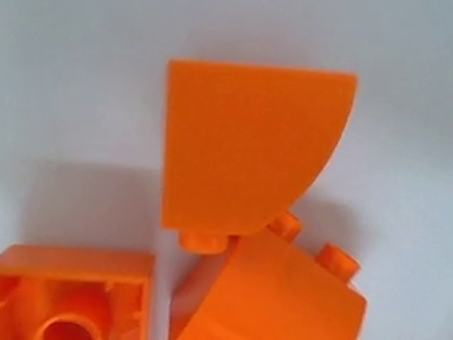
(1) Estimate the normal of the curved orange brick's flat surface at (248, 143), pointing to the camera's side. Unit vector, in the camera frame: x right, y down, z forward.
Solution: (0.02, 0.16, -0.99)
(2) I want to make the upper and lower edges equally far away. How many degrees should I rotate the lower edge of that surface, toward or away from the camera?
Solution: turn it toward the camera by 7°
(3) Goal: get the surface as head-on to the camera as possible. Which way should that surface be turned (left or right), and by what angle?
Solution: turn it left by 3°
